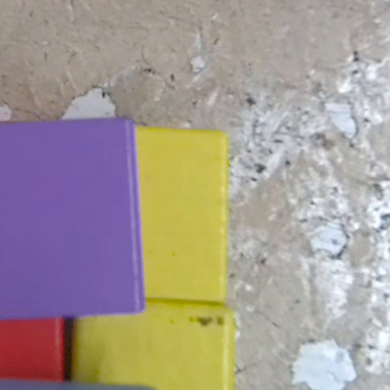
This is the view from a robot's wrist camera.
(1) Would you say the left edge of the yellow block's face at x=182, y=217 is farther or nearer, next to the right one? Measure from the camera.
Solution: nearer
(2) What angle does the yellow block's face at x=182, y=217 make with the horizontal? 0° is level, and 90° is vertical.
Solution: 1°
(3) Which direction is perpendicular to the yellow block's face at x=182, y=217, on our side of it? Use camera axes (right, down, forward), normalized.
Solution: [0.20, -0.02, -0.98]
